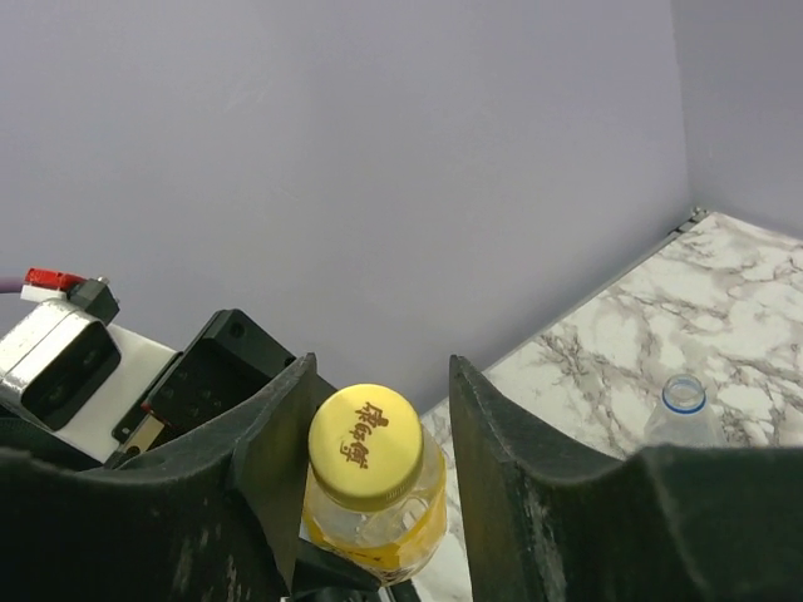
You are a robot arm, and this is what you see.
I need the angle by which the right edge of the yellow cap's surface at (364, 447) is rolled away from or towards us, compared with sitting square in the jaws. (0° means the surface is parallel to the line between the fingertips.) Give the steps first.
Normal (right, down, forward): x=0.04, y=-0.51, z=-0.86
Line between the fingertips: x=1.00, y=-0.02, z=-0.02
Result: away from us by 4°

